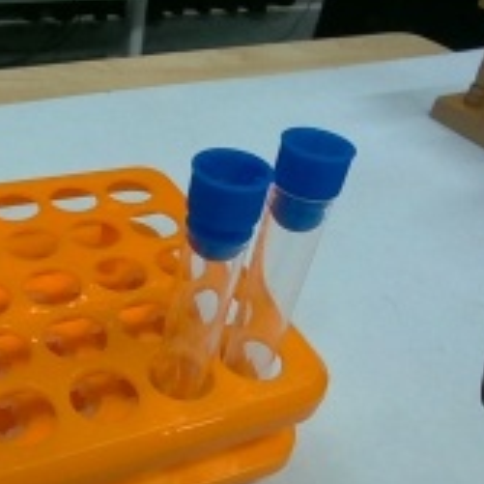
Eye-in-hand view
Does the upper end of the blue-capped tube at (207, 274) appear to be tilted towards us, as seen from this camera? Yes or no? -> Yes.
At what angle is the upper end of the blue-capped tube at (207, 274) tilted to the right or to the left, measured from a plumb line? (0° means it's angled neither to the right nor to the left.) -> 1 degree right.
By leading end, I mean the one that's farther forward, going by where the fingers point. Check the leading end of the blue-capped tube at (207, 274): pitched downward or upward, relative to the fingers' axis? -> Down.
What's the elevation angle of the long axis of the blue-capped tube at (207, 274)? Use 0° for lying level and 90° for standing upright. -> 84 degrees.
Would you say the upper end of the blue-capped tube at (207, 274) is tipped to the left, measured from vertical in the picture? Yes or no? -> No.
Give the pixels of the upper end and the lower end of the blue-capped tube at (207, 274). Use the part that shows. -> (241, 151) and (173, 397)
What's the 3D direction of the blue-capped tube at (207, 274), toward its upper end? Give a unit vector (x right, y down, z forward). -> [0.22, -0.72, -0.66]
